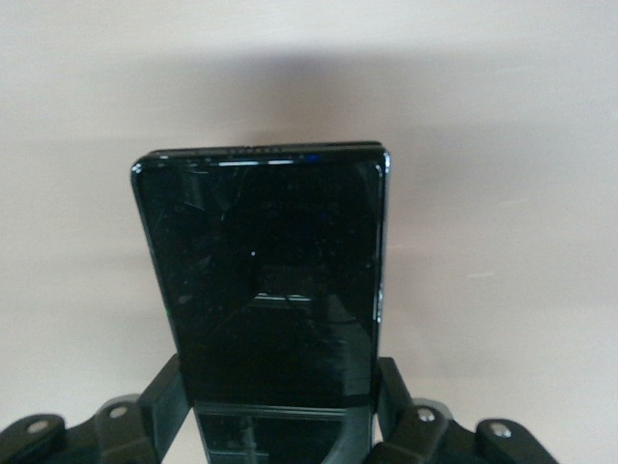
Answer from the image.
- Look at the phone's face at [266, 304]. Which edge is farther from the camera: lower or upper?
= The lower edge.
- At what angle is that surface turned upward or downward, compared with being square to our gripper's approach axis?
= 17° downward.
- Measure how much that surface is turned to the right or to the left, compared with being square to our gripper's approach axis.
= 2° to the left.
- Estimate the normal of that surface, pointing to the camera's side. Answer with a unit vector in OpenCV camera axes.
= x=-0.03, y=0.40, z=-0.91
